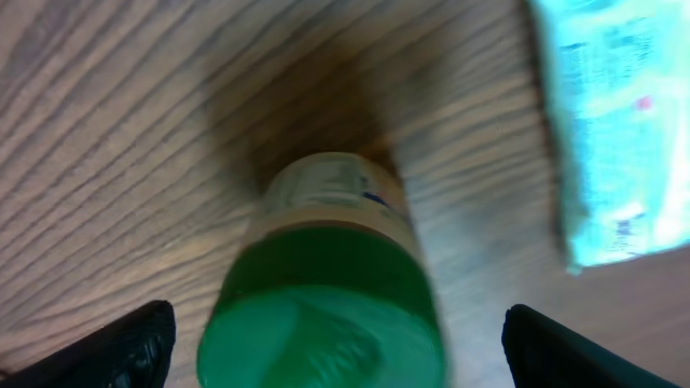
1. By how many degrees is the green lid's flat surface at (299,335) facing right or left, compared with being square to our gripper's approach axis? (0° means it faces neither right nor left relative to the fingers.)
left by 4°
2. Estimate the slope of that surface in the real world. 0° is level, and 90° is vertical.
15°
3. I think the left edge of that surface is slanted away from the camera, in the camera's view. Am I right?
yep
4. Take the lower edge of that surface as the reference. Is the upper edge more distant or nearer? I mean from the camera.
nearer
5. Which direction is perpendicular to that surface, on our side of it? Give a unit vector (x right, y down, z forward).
(-0.07, 0.21, -0.98)
